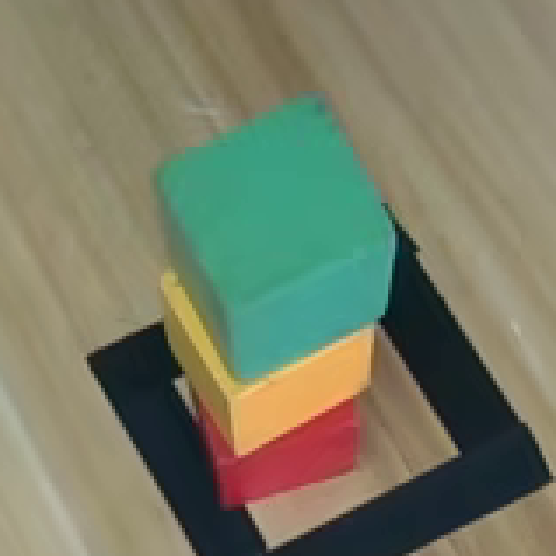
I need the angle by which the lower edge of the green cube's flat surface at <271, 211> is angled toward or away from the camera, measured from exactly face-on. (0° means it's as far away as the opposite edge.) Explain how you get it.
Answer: Normal (right, down, forward): x=-0.04, y=-0.44, z=-0.90
Result: toward by 28°
